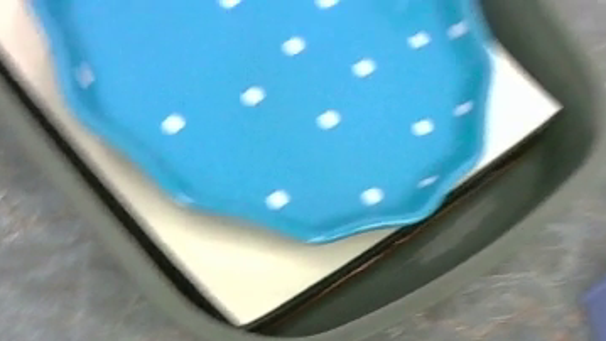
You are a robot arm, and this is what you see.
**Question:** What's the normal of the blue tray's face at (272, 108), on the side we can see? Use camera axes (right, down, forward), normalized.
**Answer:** x=0.21, y=-0.49, z=-0.84

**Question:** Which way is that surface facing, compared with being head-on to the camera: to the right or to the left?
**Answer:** Right.

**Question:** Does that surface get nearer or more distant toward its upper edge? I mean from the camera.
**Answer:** More distant.

